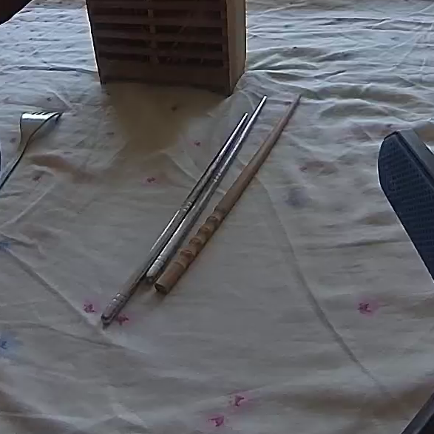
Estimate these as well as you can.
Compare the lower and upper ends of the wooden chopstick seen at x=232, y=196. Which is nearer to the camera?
Lower.
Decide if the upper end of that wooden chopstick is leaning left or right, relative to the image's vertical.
Right.
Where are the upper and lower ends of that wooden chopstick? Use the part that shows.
x=300, y=95 and x=158, y=291
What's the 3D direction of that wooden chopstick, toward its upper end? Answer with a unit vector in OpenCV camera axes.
x=0.43, y=-0.61, z=0.67
